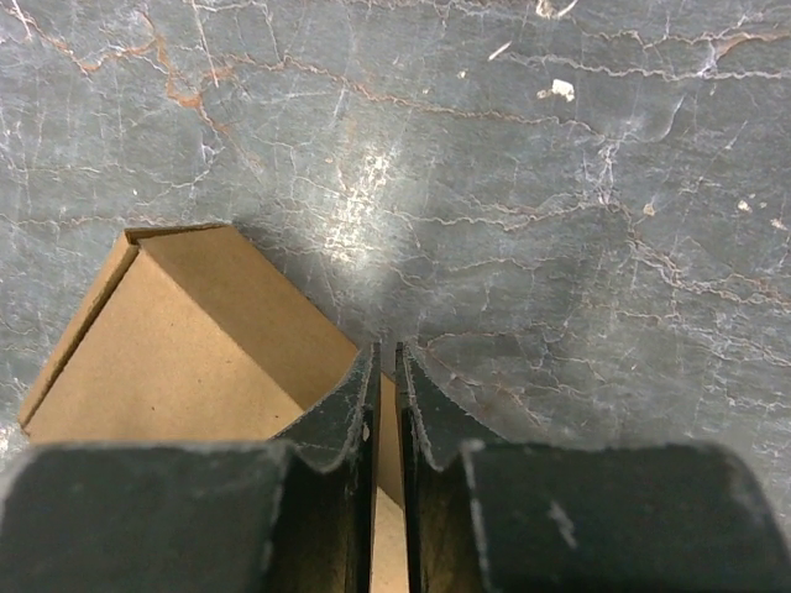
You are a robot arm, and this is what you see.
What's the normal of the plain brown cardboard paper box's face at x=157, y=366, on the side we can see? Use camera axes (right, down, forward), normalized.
(-0.25, 0.26, -0.93)
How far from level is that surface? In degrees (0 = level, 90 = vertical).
4 deg
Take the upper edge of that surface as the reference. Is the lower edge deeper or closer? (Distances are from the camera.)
deeper
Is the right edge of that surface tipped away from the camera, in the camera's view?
no
